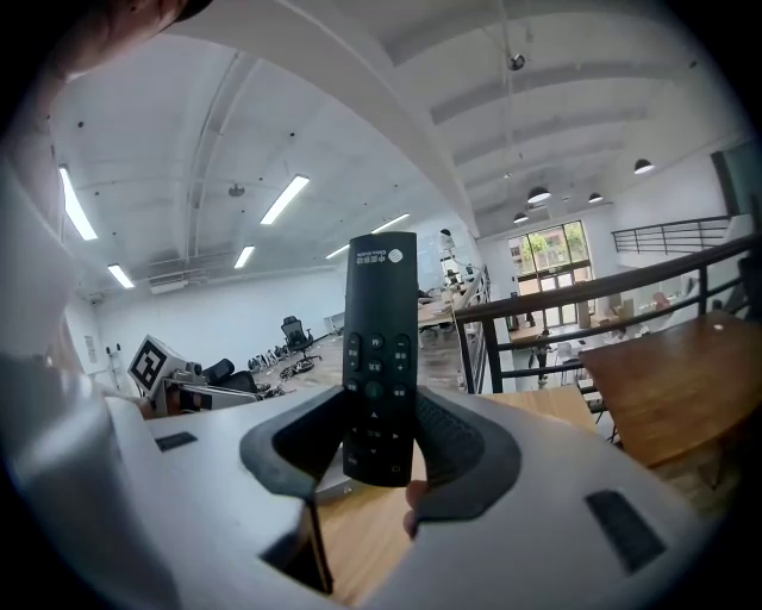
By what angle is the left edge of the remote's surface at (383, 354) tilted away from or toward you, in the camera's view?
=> away by 6°
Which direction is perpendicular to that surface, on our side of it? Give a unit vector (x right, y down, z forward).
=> [-0.11, -0.14, -0.98]
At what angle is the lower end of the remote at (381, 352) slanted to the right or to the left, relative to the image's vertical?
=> left by 2°
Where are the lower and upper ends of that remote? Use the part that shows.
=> (377, 486) and (384, 232)
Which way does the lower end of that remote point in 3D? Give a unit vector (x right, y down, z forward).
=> [-0.03, 0.99, -0.13]
